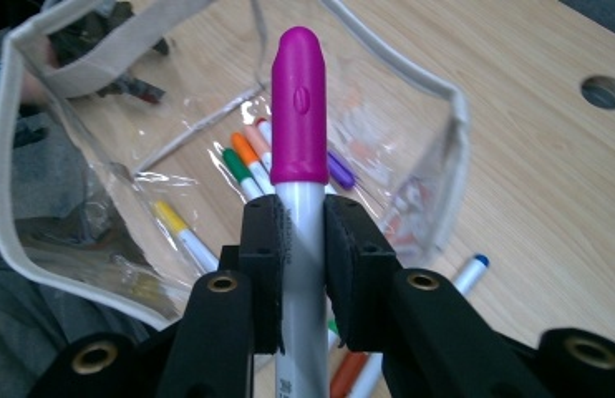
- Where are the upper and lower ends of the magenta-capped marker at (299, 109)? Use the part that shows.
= (297, 27) and (302, 184)
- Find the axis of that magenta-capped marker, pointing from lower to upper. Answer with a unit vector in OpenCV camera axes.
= x=-0.03, y=-0.99, z=0.13
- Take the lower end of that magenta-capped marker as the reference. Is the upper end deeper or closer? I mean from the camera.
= deeper
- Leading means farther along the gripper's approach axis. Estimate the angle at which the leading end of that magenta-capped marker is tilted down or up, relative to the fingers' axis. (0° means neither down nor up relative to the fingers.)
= 64° up
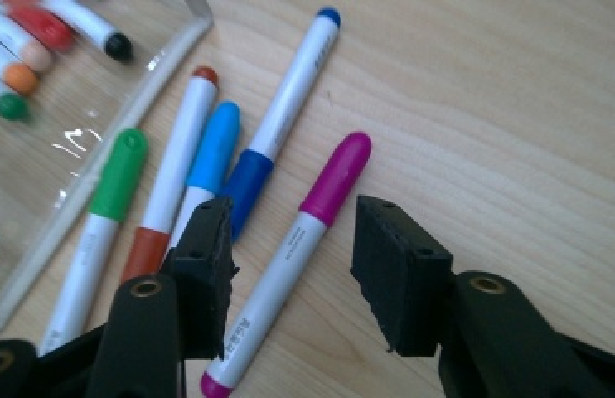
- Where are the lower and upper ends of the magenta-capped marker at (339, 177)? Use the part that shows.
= (313, 218) and (365, 134)
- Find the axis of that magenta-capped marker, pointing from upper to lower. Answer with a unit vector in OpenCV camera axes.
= x=-0.52, y=0.83, z=-0.18
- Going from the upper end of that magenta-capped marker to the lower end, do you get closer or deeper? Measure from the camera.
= closer
